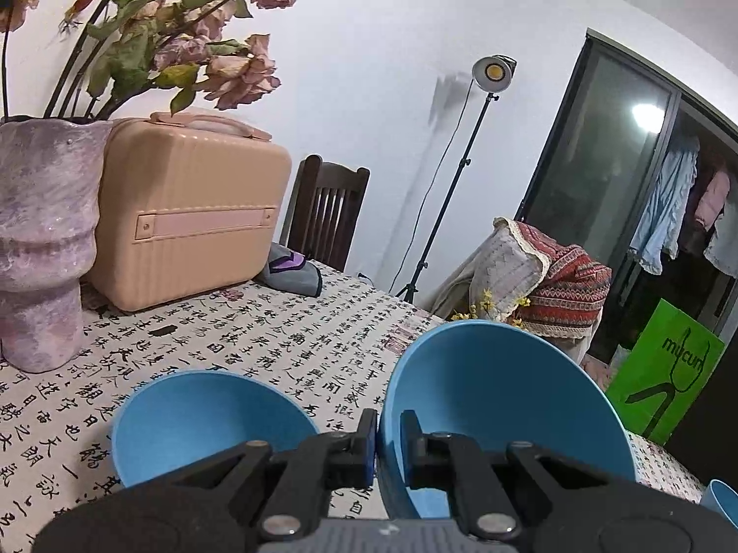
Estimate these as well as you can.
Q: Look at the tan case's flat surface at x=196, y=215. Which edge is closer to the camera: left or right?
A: left
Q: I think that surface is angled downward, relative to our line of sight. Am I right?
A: yes
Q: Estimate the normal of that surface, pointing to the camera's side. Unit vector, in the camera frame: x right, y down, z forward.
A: (0.86, 0.41, -0.32)
